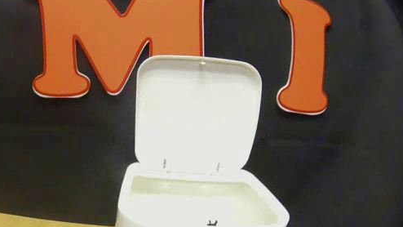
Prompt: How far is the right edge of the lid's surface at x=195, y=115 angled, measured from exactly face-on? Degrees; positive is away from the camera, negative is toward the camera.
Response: 8

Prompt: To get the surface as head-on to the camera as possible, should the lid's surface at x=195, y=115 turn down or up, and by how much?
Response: turn it 14 degrees up

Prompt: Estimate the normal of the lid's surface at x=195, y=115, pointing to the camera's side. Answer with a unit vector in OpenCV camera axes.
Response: (0.15, 0.22, -0.96)

